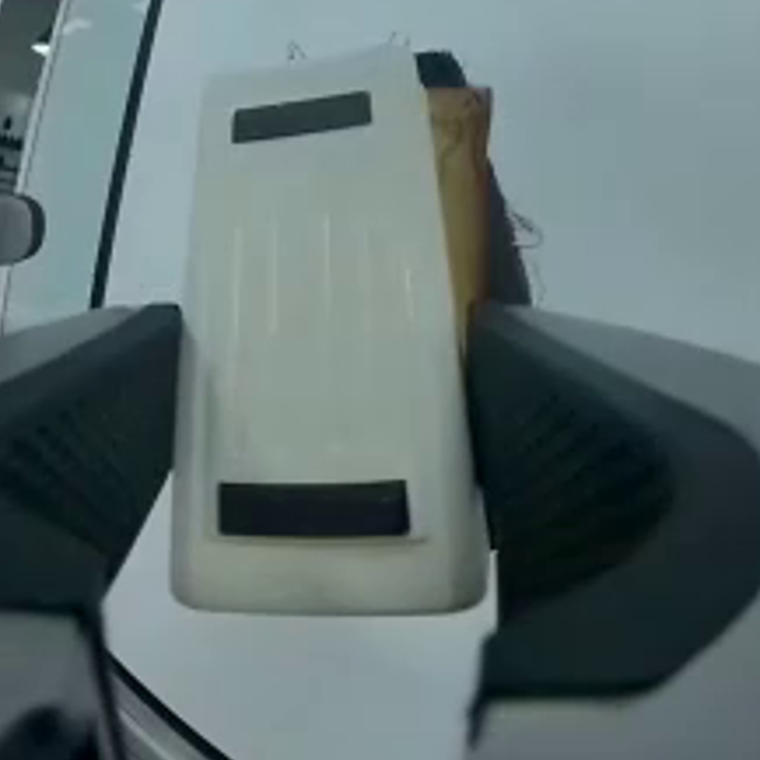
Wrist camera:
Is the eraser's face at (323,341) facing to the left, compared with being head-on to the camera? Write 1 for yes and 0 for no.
1
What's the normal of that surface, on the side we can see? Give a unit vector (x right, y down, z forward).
[-0.07, 0.06, -1.00]
